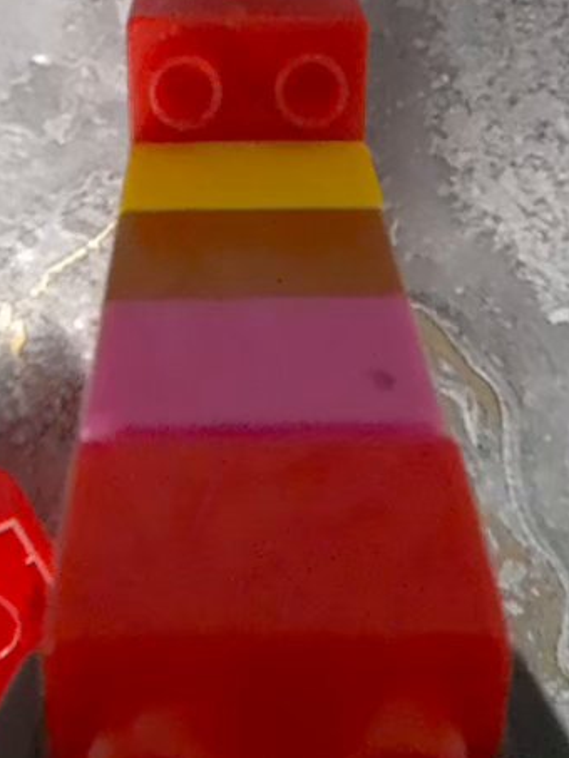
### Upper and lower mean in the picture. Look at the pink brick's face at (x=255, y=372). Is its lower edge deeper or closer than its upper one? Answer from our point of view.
closer

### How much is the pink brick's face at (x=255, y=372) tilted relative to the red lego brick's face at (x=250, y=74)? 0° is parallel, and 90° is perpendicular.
77°

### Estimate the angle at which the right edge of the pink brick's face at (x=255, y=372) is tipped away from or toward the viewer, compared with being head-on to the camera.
1° away

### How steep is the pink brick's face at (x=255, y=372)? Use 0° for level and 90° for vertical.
86°

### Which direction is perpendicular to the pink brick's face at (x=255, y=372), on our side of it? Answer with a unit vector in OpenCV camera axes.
[0.03, -0.79, -0.61]

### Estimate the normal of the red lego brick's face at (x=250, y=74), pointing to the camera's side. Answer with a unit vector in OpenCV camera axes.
[0.10, 0.41, -0.90]

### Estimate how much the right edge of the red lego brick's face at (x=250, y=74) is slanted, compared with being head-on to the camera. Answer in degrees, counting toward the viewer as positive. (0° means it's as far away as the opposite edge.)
-4

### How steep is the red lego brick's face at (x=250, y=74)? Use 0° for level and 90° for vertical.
10°

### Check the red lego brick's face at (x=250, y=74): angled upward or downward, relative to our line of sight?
down

